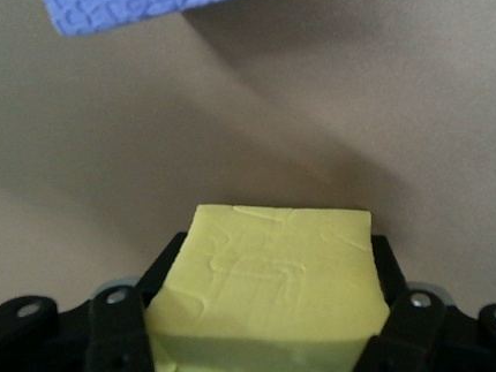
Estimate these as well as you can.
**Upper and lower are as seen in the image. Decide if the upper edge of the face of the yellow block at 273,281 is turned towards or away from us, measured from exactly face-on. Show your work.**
Normal (right, down, forward): [-0.03, -0.87, -0.50]
Result: Away from us.

